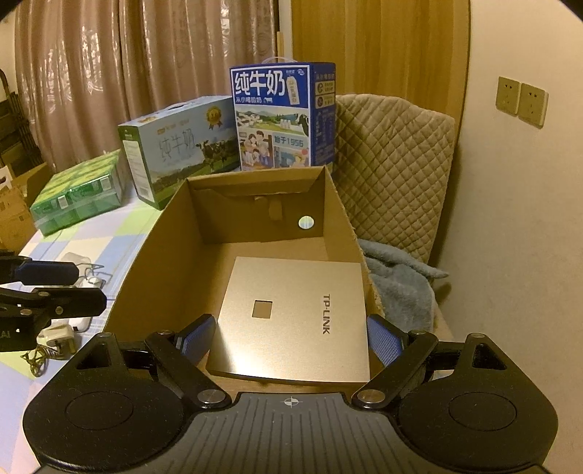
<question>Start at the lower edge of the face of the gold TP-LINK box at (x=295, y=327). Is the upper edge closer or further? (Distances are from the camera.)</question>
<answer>Further</answer>
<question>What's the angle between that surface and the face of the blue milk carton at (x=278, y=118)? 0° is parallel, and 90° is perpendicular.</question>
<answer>84 degrees</answer>
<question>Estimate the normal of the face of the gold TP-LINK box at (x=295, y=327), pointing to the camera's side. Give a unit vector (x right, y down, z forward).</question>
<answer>[0.00, -0.70, -0.71]</answer>
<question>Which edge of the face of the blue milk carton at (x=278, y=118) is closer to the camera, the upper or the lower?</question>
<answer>Upper</answer>
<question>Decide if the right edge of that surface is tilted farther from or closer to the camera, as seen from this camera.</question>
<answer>Closer</answer>
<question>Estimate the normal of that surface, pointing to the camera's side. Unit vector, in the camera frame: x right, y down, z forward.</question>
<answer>[-0.59, 0.50, -0.63]</answer>
